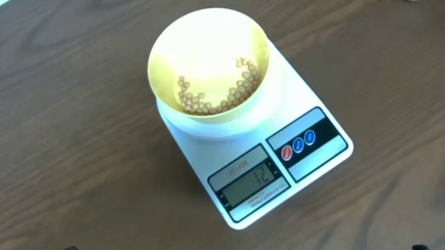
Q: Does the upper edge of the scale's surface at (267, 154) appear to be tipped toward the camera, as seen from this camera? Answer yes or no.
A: no
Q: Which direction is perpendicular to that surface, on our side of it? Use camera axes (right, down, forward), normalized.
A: [-0.13, -0.32, -0.94]
